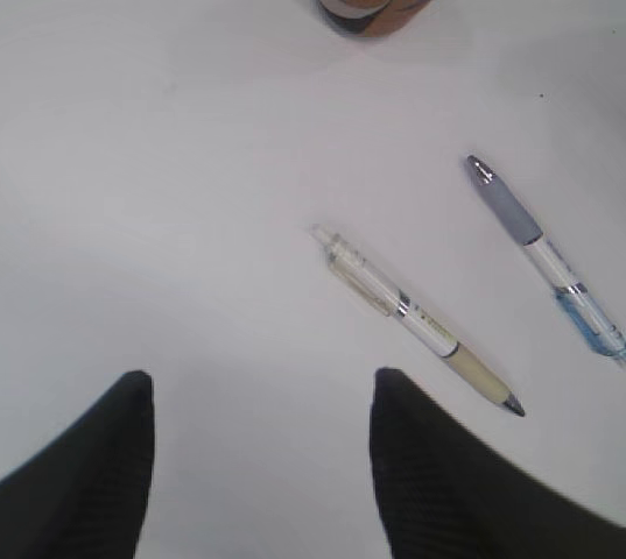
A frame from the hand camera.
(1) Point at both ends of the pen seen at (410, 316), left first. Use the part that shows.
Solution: (310, 230) and (524, 414)
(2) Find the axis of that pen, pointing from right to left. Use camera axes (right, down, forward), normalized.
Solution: [-0.74, -0.63, -0.23]
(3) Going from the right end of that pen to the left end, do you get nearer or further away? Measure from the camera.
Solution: nearer
